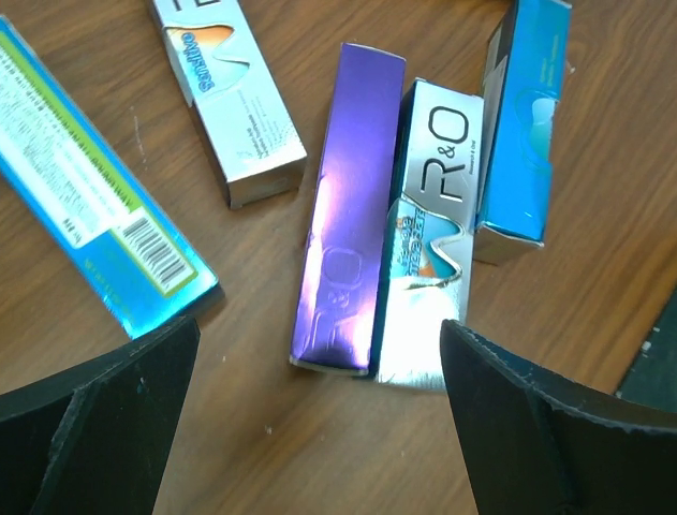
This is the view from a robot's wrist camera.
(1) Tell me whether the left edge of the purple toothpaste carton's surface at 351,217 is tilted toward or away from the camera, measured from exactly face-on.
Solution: toward
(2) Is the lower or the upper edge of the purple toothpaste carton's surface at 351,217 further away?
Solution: upper
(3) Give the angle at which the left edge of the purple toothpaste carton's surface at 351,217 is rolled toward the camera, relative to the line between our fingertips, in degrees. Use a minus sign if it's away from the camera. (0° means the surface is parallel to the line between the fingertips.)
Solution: 10
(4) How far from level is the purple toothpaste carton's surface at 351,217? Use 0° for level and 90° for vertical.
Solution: 1 degree
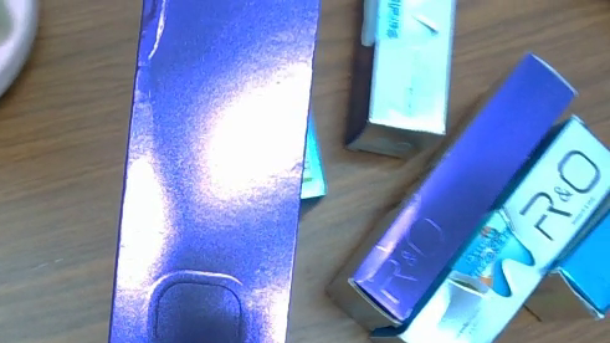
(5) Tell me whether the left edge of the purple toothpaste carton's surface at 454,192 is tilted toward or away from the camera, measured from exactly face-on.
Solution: toward
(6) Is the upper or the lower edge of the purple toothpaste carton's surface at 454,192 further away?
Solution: upper
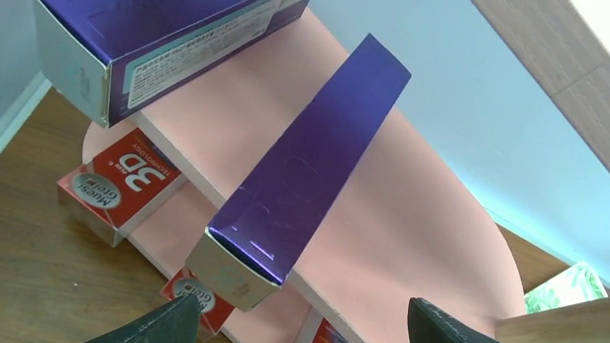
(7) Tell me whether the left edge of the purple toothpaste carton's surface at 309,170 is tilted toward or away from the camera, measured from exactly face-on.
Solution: toward
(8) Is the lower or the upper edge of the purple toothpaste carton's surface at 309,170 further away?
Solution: upper
